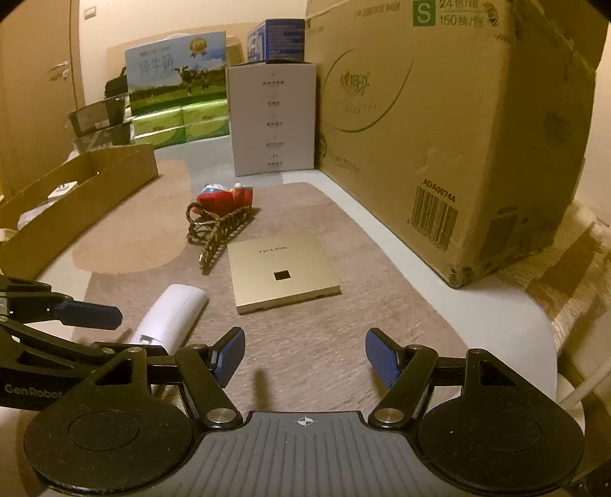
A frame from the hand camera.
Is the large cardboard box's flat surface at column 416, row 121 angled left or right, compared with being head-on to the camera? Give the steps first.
Normal (right, down, forward): x=-0.93, y=0.21, z=-0.29
Result: Left.
